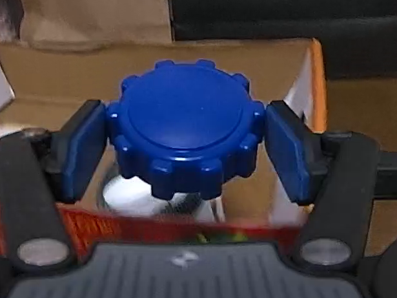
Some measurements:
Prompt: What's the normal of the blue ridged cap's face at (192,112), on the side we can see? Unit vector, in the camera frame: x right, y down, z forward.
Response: [0.02, -0.62, -0.79]

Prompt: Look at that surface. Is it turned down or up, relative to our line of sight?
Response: Up

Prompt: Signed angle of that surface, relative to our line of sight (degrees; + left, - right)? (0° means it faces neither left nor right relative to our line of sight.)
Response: -1

